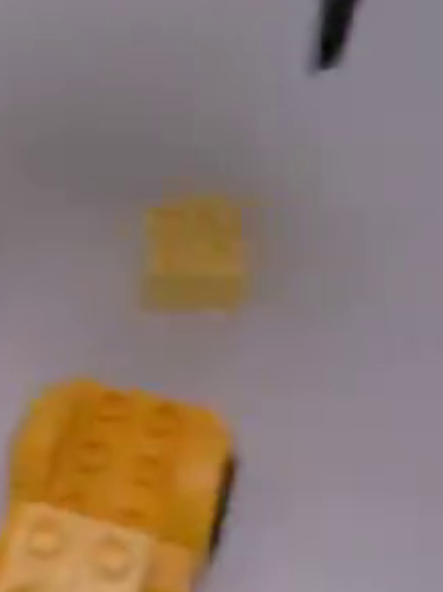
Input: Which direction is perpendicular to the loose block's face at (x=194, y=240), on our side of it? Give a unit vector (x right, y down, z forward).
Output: (0.05, -0.62, -0.78)
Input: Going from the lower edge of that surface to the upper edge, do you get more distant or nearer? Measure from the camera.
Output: More distant
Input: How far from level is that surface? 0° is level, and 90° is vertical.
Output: 1 degree
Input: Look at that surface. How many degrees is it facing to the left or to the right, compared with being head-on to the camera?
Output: To the right by 2 degrees
